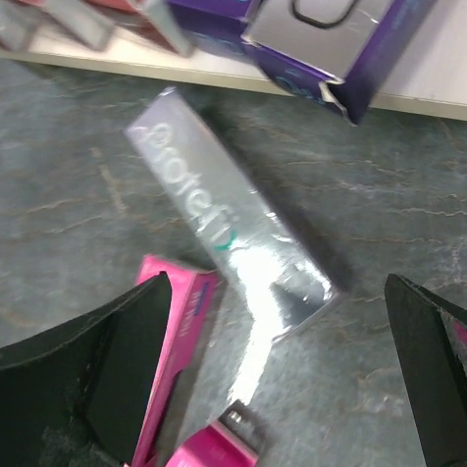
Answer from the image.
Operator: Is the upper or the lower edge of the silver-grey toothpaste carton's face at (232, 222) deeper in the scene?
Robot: Upper
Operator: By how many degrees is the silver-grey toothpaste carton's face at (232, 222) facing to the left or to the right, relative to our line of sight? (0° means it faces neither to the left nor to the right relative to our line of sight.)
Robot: 26° left
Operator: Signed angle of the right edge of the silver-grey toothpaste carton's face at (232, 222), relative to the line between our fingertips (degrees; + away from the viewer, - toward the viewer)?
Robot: -18
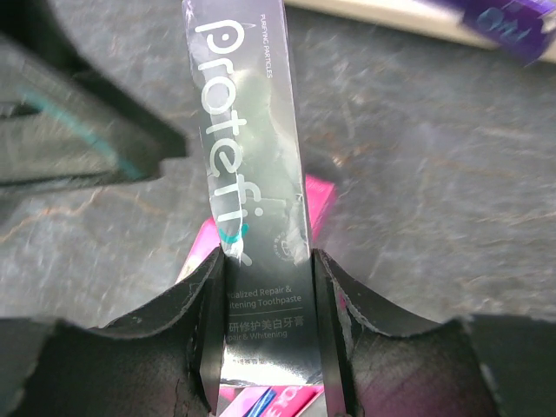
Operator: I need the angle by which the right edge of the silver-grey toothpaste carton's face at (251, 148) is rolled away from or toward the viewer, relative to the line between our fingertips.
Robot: 7° toward
